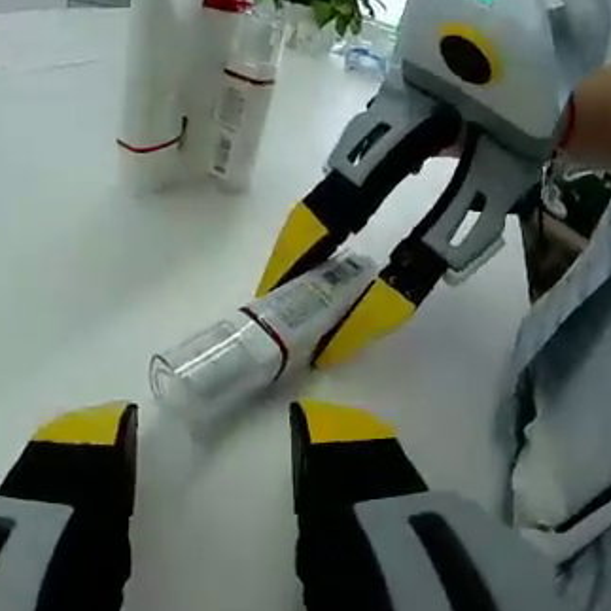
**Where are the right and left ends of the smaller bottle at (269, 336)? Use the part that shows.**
(370, 256) and (163, 408)

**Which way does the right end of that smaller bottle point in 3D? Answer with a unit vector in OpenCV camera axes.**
x=0.58, y=-0.44, z=0.69

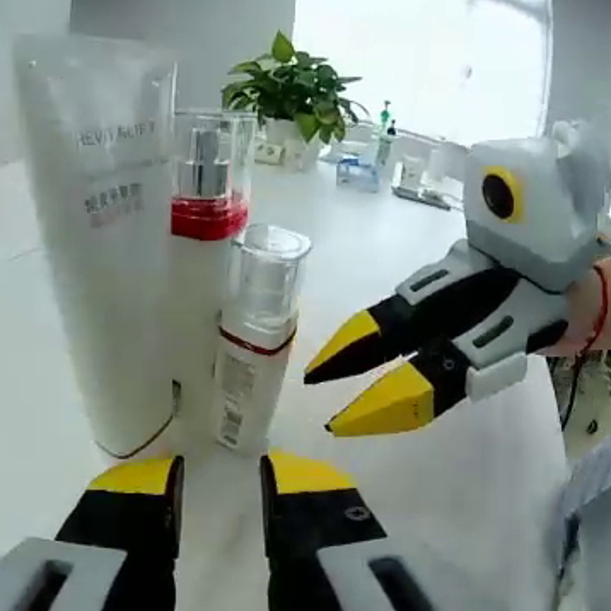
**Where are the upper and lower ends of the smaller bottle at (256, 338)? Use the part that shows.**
(275, 226) and (234, 450)

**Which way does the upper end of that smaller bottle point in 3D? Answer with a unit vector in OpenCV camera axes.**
x=0.20, y=-0.87, z=-0.45

